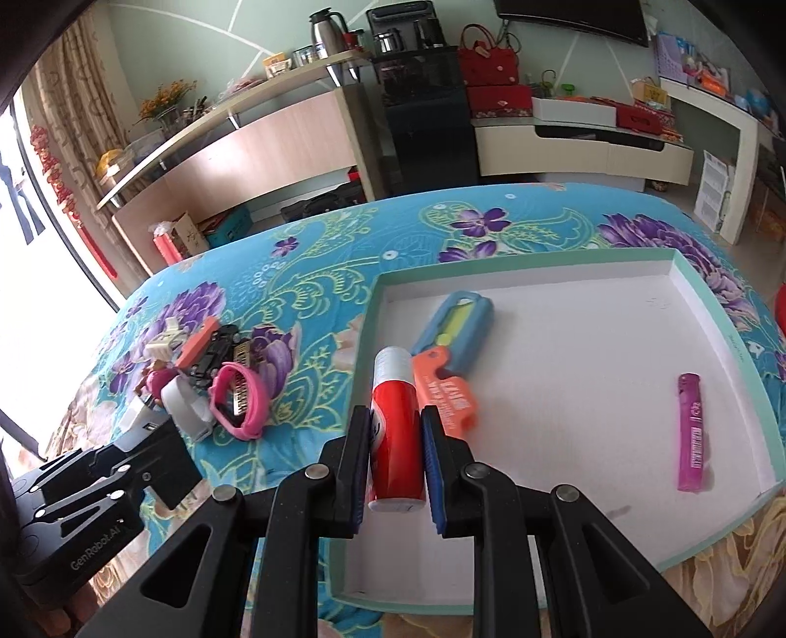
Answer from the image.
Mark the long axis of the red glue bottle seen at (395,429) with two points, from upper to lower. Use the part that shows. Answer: (391,346) and (399,512)
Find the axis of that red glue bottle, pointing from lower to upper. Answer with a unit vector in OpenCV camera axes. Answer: (-0.04, -0.61, 0.79)
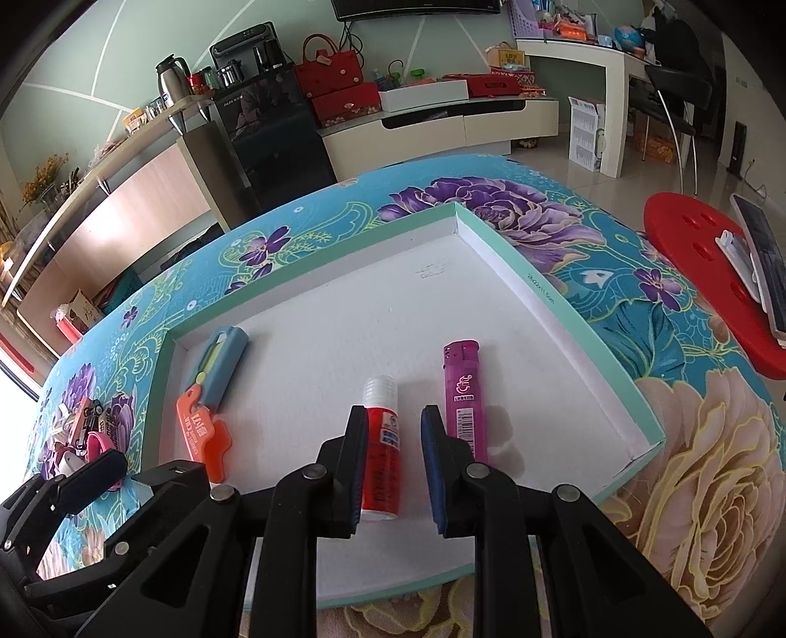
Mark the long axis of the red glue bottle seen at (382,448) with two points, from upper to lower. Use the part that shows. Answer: (382,375) and (383,520)
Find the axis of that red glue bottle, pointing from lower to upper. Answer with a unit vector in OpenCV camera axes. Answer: (-0.02, -0.77, 0.64)
